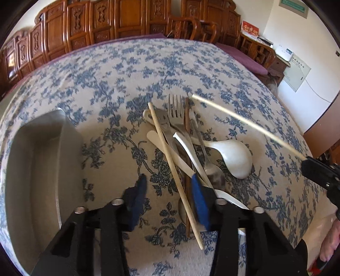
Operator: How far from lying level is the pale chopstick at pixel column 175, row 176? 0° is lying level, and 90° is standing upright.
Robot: 0 degrees
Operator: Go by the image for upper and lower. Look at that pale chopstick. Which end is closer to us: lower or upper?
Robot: Lower
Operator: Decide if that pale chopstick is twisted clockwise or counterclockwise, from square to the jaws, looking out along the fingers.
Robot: Counterclockwise
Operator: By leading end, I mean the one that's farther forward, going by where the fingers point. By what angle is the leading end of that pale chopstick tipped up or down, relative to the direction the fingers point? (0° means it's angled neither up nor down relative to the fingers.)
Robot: Up by 46 degrees
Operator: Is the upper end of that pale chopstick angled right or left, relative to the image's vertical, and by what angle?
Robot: Left by 20 degrees
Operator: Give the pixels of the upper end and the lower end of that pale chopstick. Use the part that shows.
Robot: column 149, row 102 and column 203, row 249
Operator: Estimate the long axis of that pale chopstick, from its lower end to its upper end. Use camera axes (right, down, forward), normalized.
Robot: (-0.32, -0.81, 0.48)
